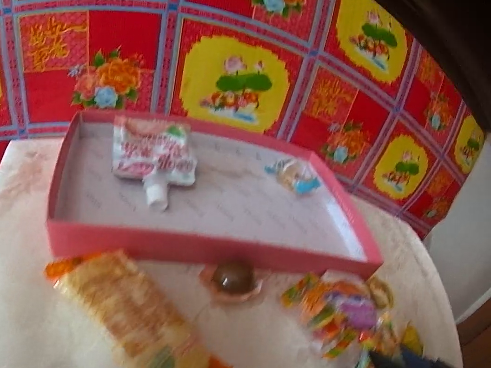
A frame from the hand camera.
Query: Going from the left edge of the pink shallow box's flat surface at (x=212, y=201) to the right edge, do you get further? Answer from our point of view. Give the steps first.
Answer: Normal (right, down, forward): x=0.38, y=-0.78, z=-0.50
Result: yes
